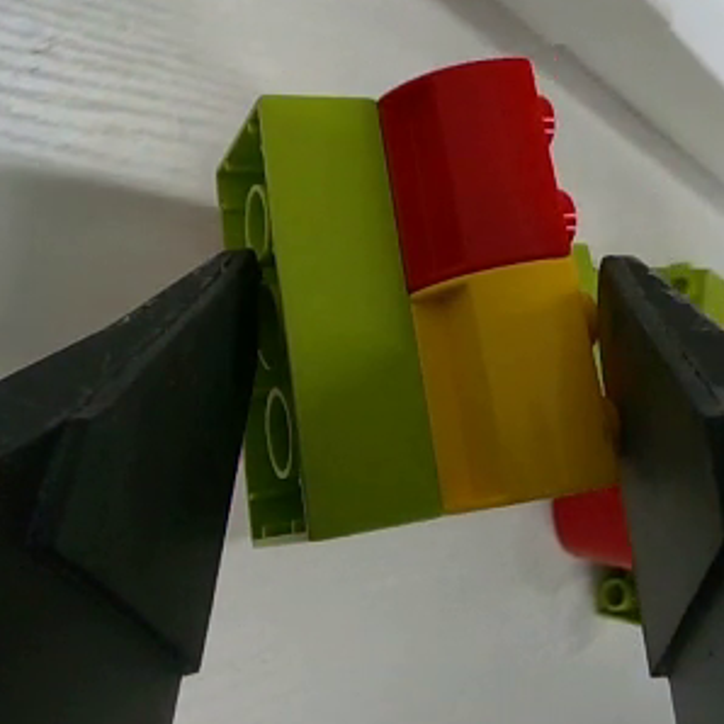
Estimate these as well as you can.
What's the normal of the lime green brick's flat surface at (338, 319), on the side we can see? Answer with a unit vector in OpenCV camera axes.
x=0.20, y=-0.18, z=-0.96

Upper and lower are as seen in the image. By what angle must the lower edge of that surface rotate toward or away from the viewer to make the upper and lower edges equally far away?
turn it away from the viewer by 13°

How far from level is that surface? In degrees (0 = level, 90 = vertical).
36°

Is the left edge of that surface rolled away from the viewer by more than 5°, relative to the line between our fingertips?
no

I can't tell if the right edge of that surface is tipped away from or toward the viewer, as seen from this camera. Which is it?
away

